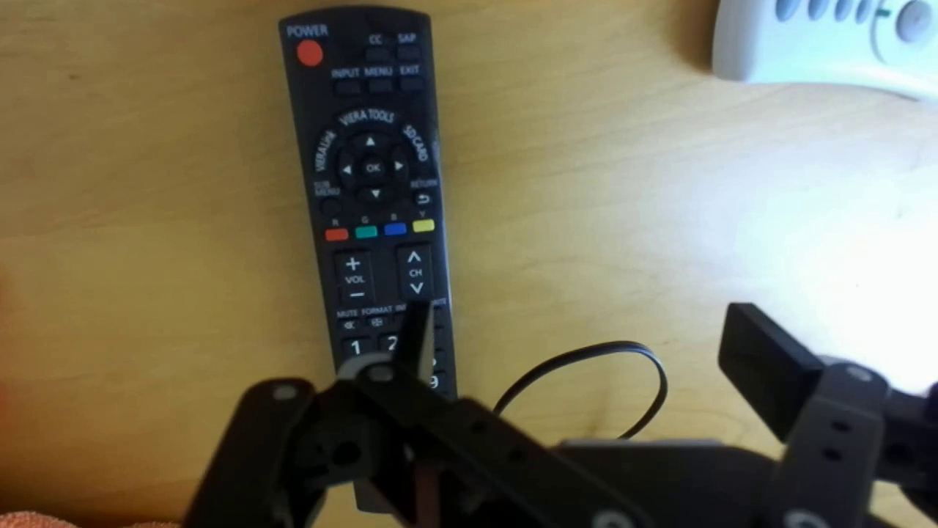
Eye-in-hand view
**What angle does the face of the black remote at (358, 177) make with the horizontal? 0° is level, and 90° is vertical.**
1 deg

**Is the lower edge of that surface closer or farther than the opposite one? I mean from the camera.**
farther

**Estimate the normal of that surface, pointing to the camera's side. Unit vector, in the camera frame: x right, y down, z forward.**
x=0.18, y=0.32, z=-0.93

